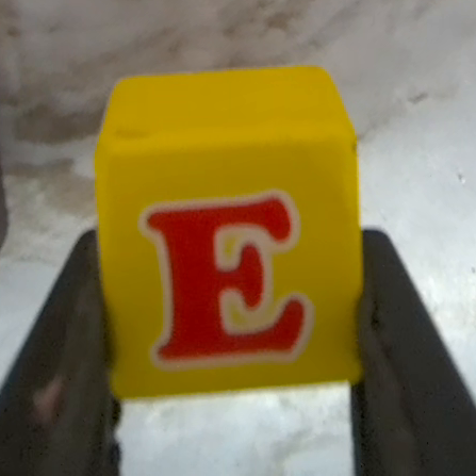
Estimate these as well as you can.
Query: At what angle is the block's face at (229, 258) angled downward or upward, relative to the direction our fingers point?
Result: upward by 22°
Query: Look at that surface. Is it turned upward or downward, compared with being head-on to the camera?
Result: downward
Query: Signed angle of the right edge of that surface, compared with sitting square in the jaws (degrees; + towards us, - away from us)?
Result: -2
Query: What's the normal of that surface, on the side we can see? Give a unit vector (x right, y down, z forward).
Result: [0.02, 0.52, -0.85]
